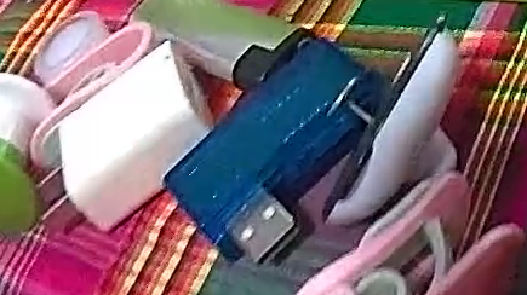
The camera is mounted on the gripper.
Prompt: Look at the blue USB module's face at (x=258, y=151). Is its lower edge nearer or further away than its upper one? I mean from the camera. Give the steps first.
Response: Normal (right, down, forward): (-0.36, -0.53, -0.77)
Result: nearer

